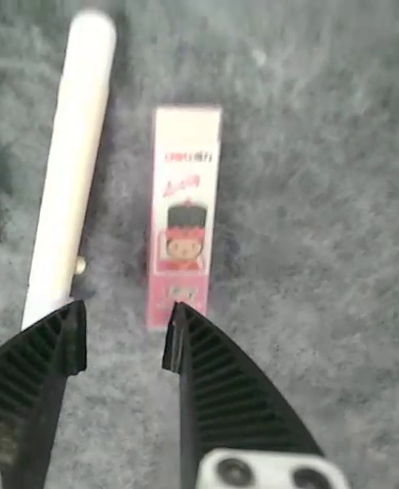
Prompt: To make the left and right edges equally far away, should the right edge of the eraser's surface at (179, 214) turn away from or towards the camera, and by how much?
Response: Turn it towards the camera by 7°.

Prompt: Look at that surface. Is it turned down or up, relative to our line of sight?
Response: Down.

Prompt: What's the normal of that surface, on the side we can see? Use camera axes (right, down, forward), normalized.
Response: (0.16, 0.34, -0.93)

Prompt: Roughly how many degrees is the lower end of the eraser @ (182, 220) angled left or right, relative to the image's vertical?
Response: Left by 4°.

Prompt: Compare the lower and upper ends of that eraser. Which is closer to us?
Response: Upper.

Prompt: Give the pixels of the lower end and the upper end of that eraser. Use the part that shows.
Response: (174, 332) and (190, 105)

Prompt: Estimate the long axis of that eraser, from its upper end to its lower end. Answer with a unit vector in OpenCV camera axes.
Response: (-0.08, 0.94, 0.33)

